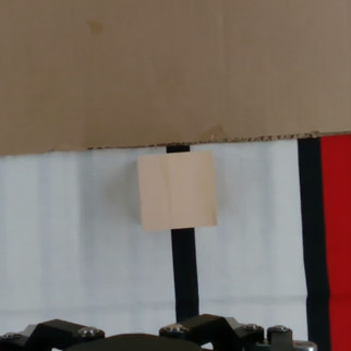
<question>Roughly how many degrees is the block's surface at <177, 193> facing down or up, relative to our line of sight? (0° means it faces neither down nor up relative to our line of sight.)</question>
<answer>Down by 2°.</answer>
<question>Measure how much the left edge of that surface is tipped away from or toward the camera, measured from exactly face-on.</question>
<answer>Toward by 6°.</answer>
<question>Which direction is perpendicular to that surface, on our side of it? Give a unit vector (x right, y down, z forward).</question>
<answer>x=0.10, y=0.00, z=-0.99</answer>
